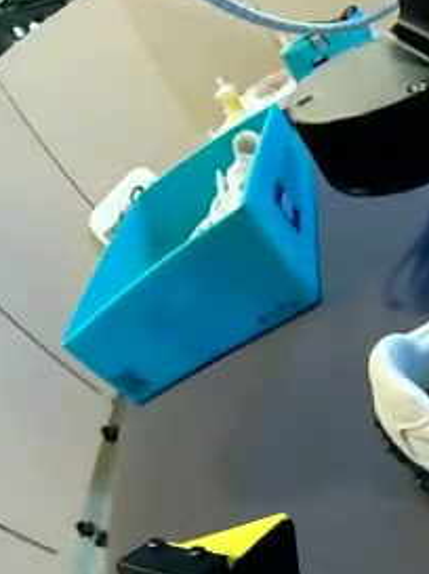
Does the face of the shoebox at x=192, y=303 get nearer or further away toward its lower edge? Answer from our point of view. further away
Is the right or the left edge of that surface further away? the left edge
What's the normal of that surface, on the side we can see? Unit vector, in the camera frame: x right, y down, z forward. (-0.11, 0.63, -0.77)
